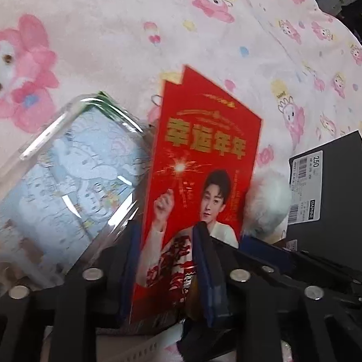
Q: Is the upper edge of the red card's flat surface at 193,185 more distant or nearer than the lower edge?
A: Nearer
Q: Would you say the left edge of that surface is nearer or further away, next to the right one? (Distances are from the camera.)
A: Nearer
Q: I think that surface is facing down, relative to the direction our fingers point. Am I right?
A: Nope
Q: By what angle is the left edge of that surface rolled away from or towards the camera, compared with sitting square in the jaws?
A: 34° towards
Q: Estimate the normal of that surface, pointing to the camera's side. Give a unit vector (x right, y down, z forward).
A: x=0.62, y=0.11, z=-0.77
